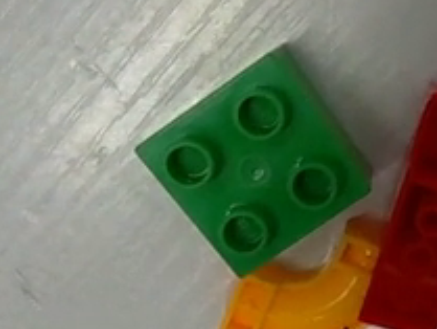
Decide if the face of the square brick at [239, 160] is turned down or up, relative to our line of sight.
down

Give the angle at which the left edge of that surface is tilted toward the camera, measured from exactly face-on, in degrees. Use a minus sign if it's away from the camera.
-7

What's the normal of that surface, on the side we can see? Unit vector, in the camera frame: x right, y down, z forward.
(-0.14, 0.16, -0.98)

